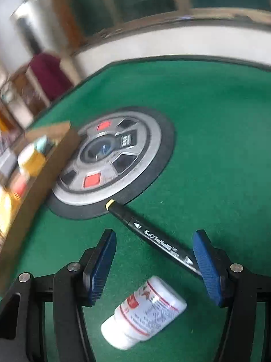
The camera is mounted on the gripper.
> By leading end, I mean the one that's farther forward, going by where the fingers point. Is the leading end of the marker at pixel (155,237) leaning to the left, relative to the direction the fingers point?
yes
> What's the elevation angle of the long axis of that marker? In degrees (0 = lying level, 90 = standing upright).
2°
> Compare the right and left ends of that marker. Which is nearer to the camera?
right
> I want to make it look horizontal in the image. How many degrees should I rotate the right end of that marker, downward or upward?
turn it 36° up
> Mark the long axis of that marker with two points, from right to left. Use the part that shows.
(204,271) and (108,201)
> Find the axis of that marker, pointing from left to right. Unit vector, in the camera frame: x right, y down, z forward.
[0.67, 0.39, -0.63]
